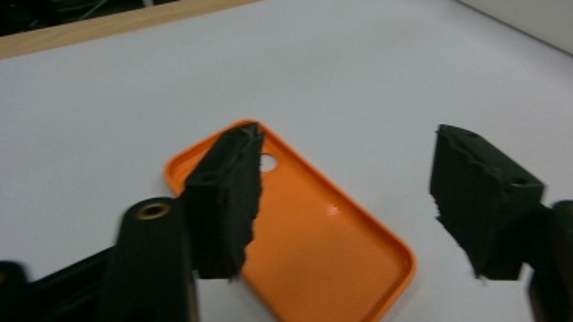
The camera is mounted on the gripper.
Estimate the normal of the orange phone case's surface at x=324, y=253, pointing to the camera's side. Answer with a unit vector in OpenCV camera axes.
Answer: [-0.02, -0.65, -0.76]
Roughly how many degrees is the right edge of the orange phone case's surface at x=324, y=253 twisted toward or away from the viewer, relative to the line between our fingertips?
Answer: 3 deg away
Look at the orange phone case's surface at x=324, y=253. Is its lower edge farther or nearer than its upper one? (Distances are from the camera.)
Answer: nearer
